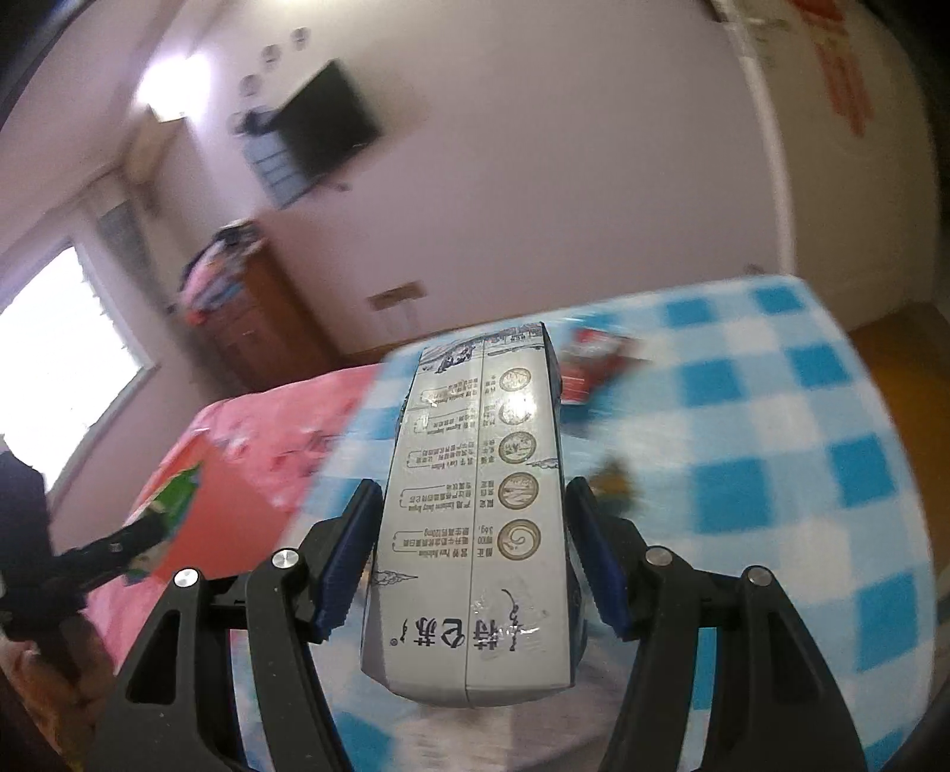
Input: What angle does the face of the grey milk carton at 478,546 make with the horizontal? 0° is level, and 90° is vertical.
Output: 11 deg
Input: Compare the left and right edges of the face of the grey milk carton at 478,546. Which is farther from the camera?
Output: The left edge
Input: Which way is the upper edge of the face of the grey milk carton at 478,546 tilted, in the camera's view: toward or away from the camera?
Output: Away from the camera
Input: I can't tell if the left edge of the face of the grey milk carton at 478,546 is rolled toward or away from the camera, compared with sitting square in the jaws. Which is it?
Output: Away from the camera
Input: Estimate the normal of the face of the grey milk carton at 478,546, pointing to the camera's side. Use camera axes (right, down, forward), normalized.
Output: [-0.30, -0.67, -0.68]
